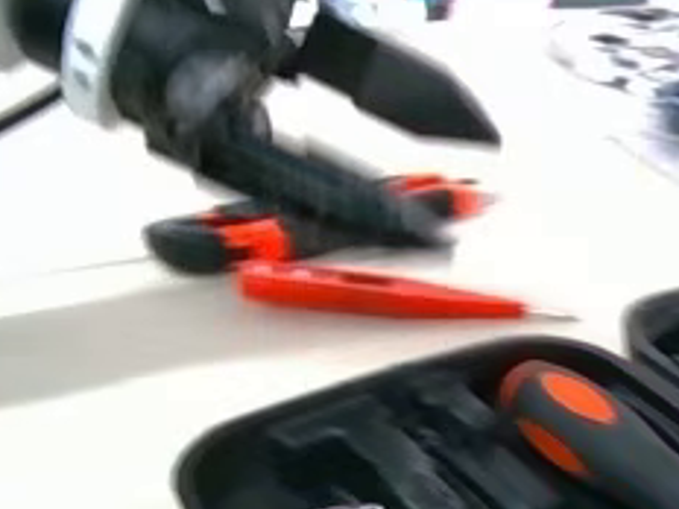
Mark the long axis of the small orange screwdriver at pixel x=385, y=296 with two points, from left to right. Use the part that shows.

x=235, y=279 and x=528, y=312

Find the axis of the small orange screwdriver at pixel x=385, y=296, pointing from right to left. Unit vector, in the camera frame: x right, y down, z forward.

x=-1.00, y=-0.09, z=0.00

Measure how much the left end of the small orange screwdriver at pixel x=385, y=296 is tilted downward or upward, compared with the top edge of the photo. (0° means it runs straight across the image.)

Up by 6°

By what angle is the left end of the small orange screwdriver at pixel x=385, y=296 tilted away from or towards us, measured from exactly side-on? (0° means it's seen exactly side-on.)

Towards by 2°

